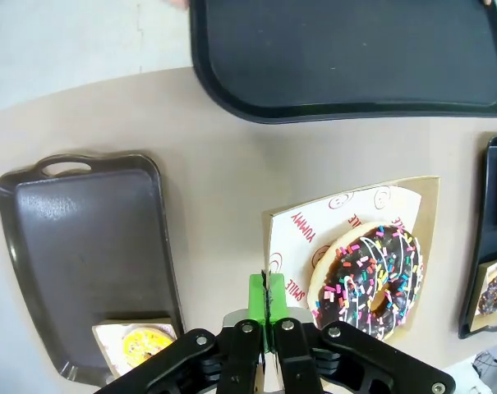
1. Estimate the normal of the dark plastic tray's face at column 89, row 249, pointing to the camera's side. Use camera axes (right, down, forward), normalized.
[0.02, 0.18, -0.98]
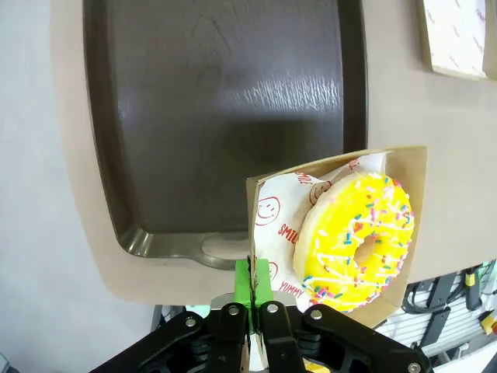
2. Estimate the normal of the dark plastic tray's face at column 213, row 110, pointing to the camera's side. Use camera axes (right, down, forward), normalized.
[-0.01, 0.35, -0.94]
